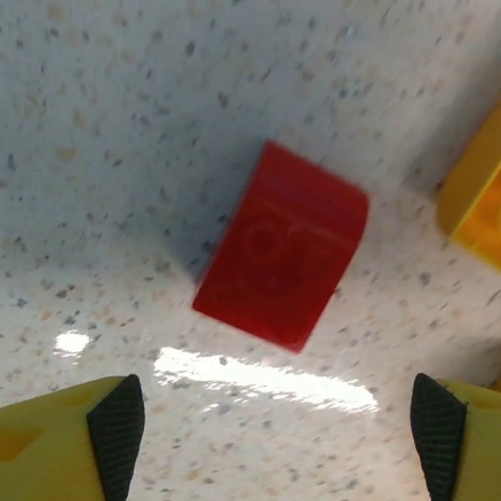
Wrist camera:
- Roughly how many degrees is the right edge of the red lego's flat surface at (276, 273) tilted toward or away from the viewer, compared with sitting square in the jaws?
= Away by 13°
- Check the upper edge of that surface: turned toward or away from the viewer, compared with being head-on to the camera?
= Toward
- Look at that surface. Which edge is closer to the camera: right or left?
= Left
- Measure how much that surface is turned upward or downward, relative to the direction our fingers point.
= Up by 13°
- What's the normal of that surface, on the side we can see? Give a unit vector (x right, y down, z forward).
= (0.16, 0.26, -0.95)
